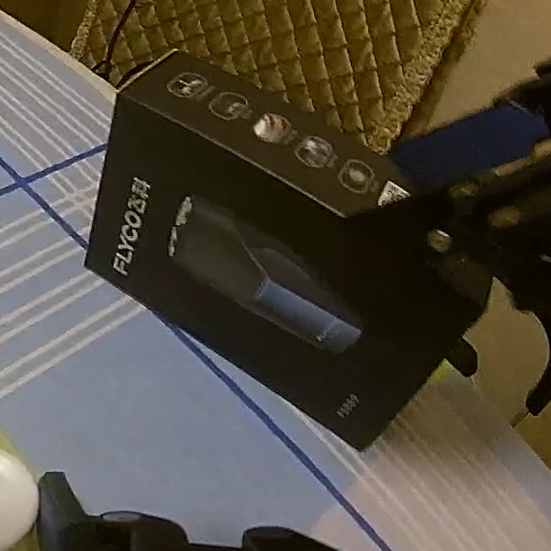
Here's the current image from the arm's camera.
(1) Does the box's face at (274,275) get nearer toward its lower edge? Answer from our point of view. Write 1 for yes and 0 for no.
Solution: 0
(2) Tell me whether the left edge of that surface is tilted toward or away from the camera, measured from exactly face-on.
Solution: away
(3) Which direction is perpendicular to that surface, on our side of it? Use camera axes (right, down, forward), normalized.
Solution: x=-0.39, y=0.54, z=-0.75
